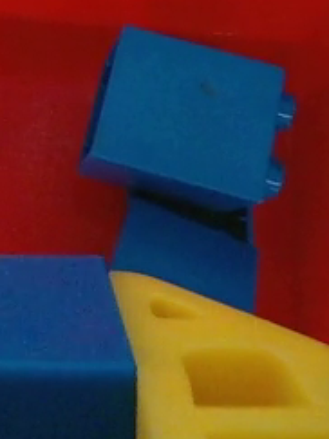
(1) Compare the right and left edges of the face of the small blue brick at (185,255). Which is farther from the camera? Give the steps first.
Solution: Normal (right, down, forward): (0.32, -0.53, -0.79)
Result: Right
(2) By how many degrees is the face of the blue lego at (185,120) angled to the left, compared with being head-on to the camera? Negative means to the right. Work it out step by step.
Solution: Normal (right, down, forward): (0.18, -0.06, -0.98)
Result: -12
